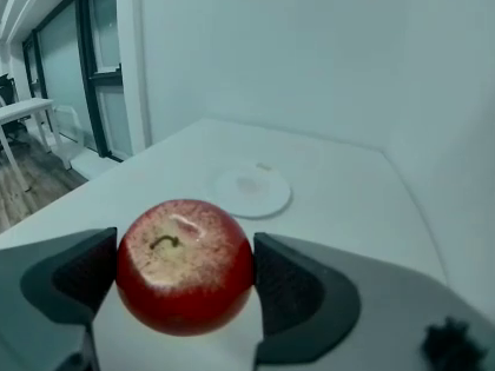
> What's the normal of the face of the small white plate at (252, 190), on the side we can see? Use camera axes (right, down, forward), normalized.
(0.10, -0.79, -0.61)
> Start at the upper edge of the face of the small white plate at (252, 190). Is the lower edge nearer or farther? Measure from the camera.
Nearer
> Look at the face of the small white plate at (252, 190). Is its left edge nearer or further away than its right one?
Nearer
